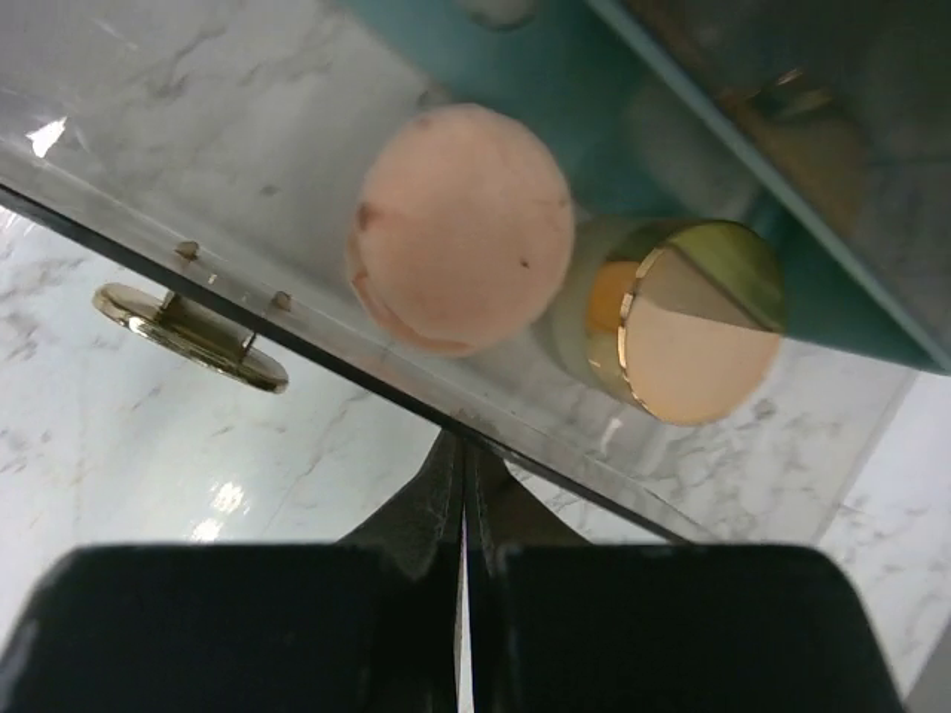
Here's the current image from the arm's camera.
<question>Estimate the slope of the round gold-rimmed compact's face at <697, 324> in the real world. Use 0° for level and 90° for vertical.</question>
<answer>3 degrees</answer>
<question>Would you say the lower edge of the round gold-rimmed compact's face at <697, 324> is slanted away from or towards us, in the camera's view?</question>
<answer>Away</answer>
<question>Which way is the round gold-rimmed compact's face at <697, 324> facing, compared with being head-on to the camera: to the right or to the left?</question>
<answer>Right</answer>
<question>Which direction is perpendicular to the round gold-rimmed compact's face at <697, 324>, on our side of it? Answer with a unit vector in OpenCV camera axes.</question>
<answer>(0.32, 0.23, -0.92)</answer>
